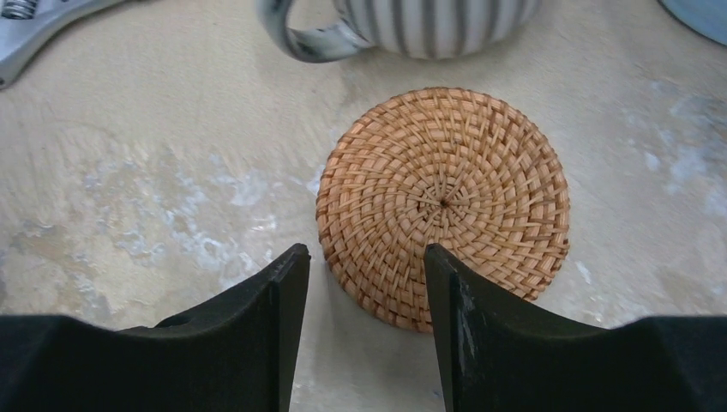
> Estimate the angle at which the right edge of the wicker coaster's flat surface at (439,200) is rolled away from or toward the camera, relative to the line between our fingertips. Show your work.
Normal (right, down, forward): (-0.14, -0.18, -0.97)
Line between the fingertips: (1.00, 0.00, -0.02)
Result: Toward by 7 deg.
